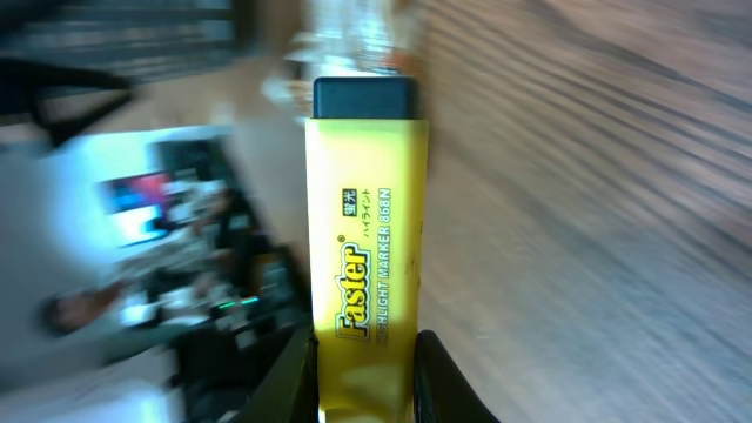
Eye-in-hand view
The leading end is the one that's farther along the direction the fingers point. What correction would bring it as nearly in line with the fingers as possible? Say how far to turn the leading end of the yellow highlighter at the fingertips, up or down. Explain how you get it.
Ends: upper (365, 77); lower (370, 422)
Axis, lower to upper (right, down, forward): [-0.01, -0.99, -0.15]
Fingers: [0.00, -0.42, 0.91]
Result: Turn it 74° down
